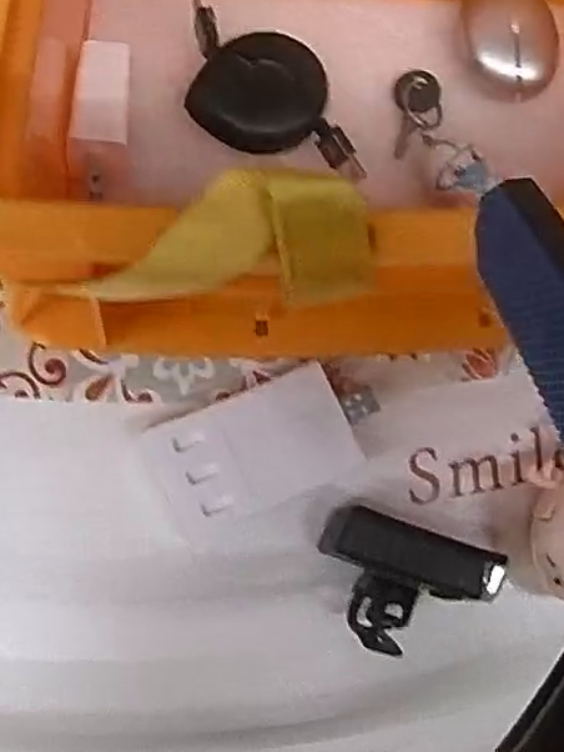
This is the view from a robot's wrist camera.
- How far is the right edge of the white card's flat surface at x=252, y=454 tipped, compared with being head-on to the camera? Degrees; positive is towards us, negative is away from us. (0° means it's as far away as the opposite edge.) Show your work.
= Normal (right, down, forward): [0.18, -0.09, -0.98]
Result: -8
